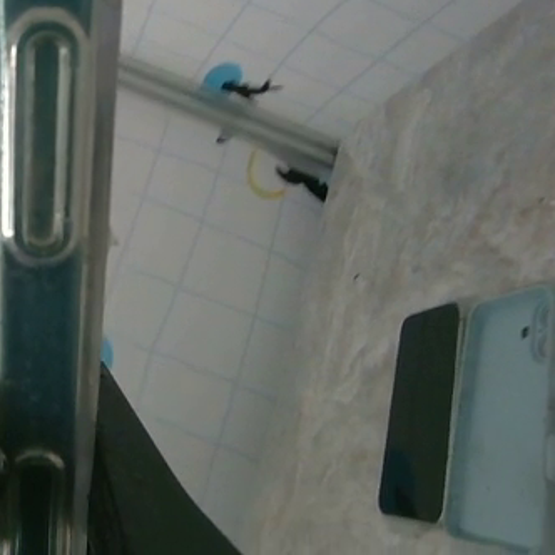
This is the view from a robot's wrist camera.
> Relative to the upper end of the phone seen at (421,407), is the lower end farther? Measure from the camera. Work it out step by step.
Ends: lower (409,522); upper (432,299)
Axis, upper to lower (right, down, forward): (-0.21, 0.91, -0.36)
Result: no
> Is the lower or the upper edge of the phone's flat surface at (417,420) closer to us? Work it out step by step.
Normal (right, down, forward): (-0.88, -0.33, -0.33)
Result: the lower edge
